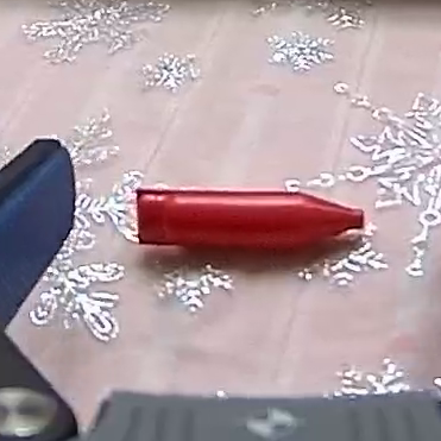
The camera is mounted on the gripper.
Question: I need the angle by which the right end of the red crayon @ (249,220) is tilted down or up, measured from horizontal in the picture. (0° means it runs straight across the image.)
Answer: 1 degree down

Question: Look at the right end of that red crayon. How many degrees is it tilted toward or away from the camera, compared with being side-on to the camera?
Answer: 3 degrees toward

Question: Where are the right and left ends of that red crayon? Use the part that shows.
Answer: (364,221) and (135,216)

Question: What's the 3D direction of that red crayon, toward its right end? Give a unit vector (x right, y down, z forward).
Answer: (1.00, 0.03, -0.09)

